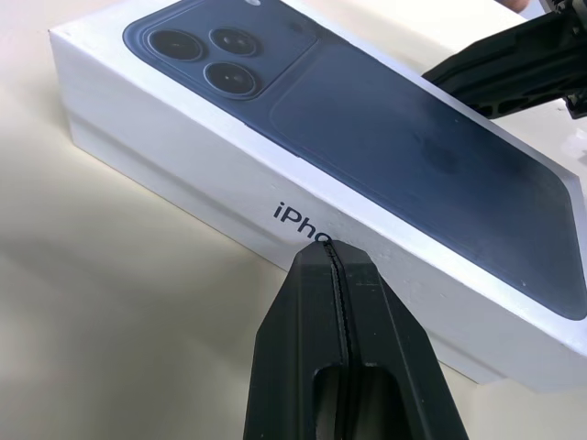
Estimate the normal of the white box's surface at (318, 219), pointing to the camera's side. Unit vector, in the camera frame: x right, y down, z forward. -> x=-0.40, y=0.67, z=-0.62
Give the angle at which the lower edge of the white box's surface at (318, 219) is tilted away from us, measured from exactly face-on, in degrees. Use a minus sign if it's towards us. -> 46
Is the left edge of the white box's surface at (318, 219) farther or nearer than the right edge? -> farther
